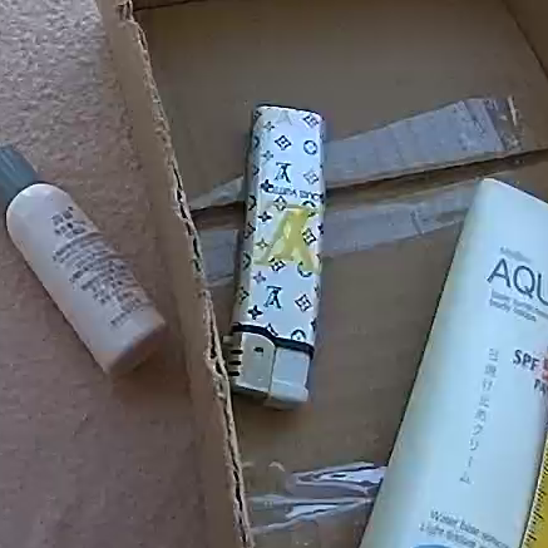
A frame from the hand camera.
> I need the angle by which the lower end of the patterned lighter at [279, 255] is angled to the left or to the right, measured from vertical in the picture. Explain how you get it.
Ends: lower [257, 404]; upper [289, 106]
Result: 6° to the left
